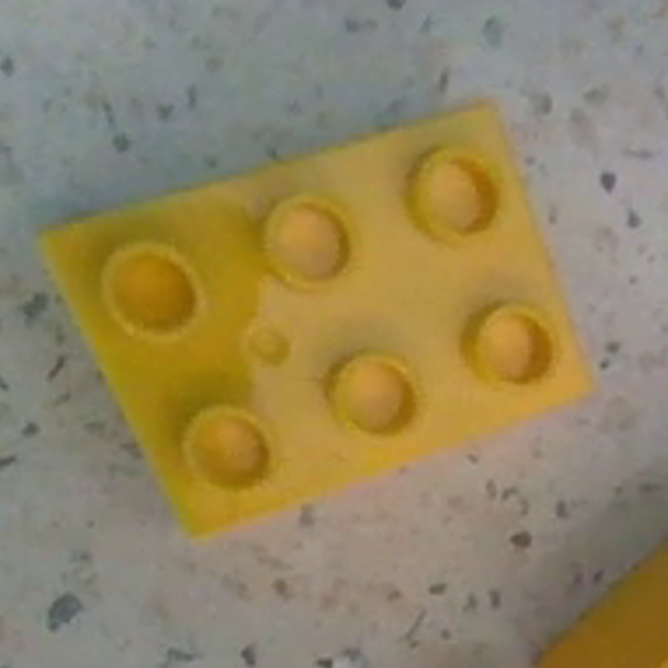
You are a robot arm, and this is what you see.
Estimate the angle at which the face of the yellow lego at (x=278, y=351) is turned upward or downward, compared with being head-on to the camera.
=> 0 degrees
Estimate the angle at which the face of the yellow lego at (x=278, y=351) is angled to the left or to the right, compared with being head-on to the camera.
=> right by 6 degrees
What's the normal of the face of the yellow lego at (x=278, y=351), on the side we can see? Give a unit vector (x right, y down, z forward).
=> x=0.14, y=0.00, z=-0.99
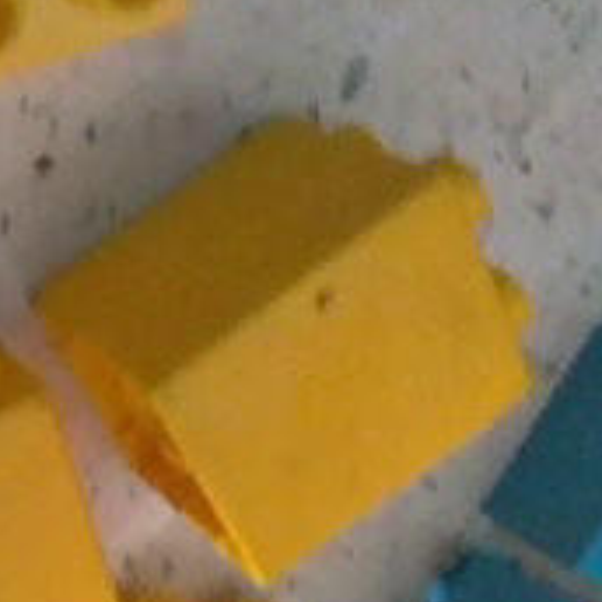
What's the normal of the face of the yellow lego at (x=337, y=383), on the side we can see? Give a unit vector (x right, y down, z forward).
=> x=0.54, y=0.31, z=-0.78
